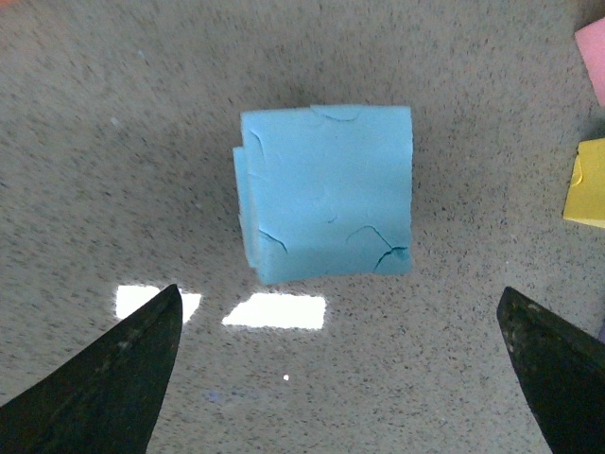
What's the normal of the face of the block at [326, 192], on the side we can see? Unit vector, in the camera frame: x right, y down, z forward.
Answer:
x=0.16, y=0.02, z=-0.99
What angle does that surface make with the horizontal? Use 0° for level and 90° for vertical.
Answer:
1 deg
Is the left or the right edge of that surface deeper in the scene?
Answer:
right
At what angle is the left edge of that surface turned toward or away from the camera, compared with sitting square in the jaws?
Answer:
toward by 8 deg
